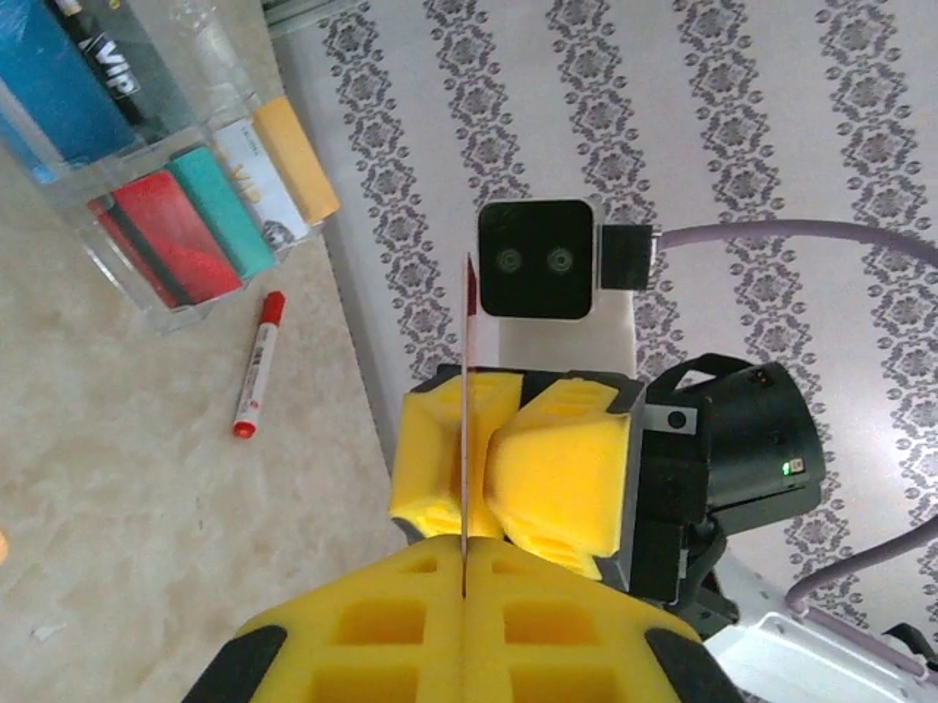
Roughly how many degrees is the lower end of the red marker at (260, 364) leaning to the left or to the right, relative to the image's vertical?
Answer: 14 degrees to the left
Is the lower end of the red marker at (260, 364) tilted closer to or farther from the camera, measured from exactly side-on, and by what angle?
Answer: 38 degrees closer to the camera
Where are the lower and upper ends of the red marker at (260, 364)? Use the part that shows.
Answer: (241, 438) and (278, 291)
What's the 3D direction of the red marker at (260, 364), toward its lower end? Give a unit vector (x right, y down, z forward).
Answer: [0.04, 0.76, -0.65]
